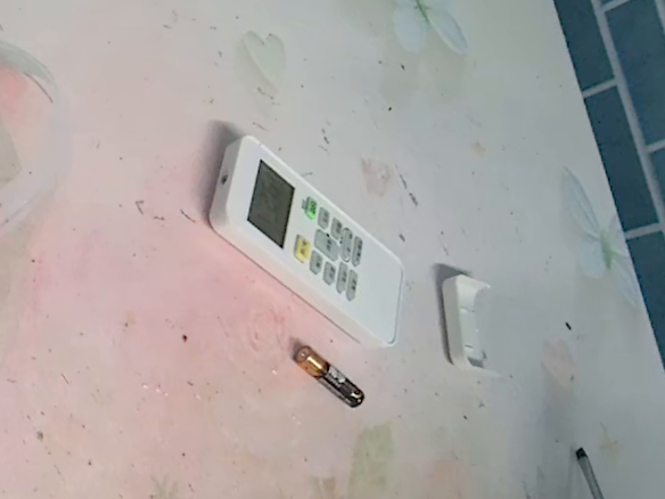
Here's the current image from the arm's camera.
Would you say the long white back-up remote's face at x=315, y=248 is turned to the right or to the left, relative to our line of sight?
Right
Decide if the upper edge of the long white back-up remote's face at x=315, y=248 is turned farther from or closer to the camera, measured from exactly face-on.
Farther
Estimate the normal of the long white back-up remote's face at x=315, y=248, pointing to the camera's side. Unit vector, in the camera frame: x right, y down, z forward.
[0.78, -0.24, -0.58]
